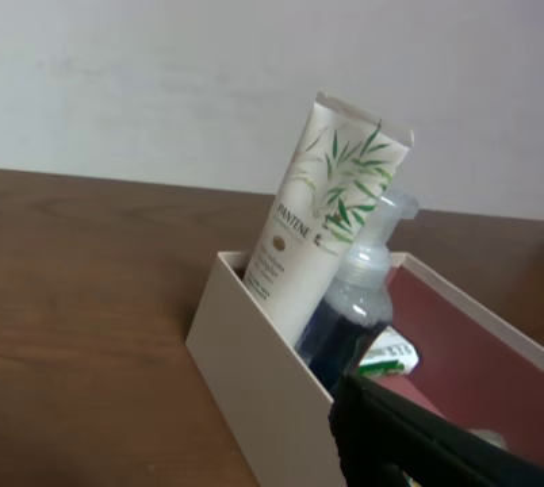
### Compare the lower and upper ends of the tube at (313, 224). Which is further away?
Lower

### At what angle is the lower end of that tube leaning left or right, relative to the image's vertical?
Left by 25 degrees

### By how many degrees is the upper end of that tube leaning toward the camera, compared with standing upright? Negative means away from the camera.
-2

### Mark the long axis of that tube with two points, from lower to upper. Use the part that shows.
(261, 332) and (369, 105)

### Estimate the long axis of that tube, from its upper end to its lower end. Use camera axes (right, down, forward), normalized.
[-0.35, 0.85, 0.40]

